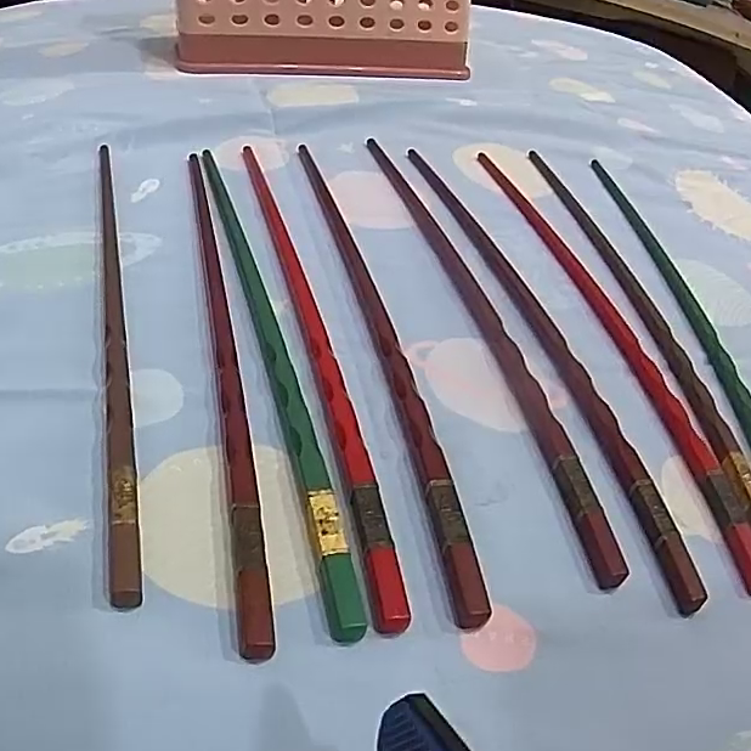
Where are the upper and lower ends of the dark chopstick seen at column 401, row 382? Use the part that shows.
column 299, row 146 and column 477, row 628

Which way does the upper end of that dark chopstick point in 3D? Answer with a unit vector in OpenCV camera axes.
x=-0.23, y=-0.66, z=0.71

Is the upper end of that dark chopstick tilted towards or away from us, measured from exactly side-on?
away

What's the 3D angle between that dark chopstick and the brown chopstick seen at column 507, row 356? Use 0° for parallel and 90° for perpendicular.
2°

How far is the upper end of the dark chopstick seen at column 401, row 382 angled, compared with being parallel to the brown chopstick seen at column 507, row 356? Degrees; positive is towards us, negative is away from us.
-1

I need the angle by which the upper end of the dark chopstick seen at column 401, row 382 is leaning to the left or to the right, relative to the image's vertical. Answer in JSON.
{"direction": "left", "degrees": 20}

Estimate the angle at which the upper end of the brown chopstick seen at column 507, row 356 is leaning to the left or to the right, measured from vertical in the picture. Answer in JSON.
{"direction": "left", "degrees": 29}

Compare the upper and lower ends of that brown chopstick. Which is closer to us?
the lower end

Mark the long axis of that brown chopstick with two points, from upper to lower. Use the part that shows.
column 368, row 141 and column 616, row 587

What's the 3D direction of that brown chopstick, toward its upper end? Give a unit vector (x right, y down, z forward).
x=-0.26, y=-0.66, z=0.71

